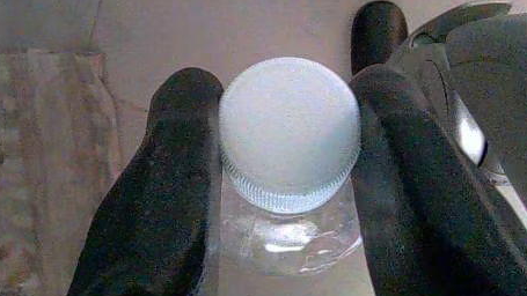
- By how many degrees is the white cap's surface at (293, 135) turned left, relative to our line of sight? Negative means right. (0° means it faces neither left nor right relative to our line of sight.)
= -4
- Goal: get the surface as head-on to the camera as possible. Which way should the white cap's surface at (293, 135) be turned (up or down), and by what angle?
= Turn it down by 7 deg.
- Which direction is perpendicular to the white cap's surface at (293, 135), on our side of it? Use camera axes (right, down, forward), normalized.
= (0.01, -0.10, -0.99)
